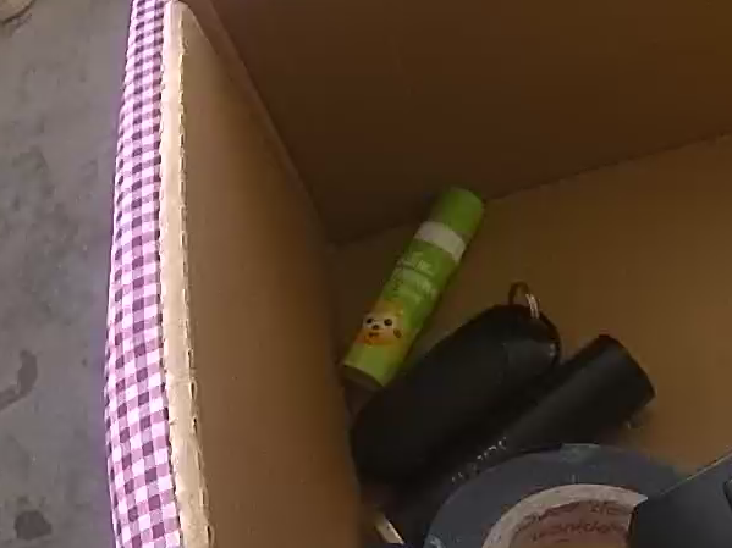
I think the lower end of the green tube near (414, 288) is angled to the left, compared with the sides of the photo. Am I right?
yes
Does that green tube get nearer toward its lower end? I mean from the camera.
yes
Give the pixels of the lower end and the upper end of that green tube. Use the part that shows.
(360, 384) and (470, 192)
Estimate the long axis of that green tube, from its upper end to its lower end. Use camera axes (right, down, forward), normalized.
[-0.48, 0.79, -0.38]
